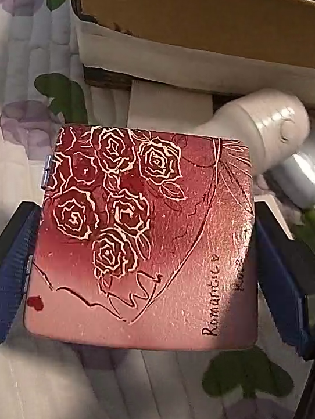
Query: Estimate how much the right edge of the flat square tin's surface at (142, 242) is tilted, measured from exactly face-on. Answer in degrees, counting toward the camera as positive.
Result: -5
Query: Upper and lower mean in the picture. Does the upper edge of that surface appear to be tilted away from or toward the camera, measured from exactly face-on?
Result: away
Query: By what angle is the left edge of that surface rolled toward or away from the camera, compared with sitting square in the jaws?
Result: 4° toward
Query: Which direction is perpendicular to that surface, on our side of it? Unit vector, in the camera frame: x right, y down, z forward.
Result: [0.12, -0.32, -0.94]
